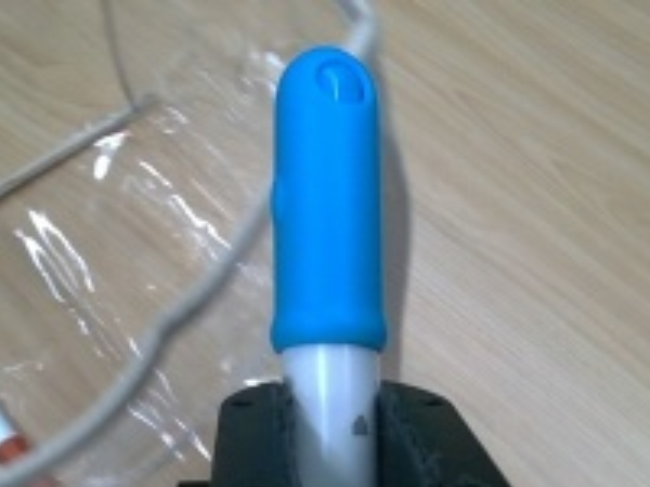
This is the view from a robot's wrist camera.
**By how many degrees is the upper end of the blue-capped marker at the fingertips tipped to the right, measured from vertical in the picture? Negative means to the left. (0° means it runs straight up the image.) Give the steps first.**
Ends: upper [324, 49]; lower [332, 350]
Result: -2

